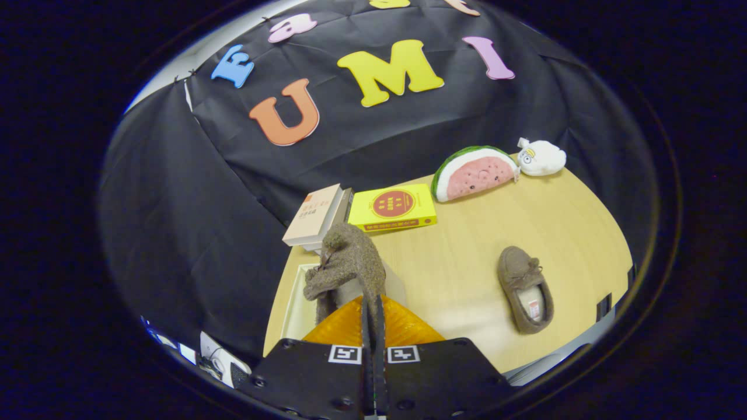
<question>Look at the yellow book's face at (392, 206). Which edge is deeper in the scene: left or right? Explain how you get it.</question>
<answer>Normal (right, down, forward): x=-0.25, y=-0.70, z=-0.67
Result: left</answer>
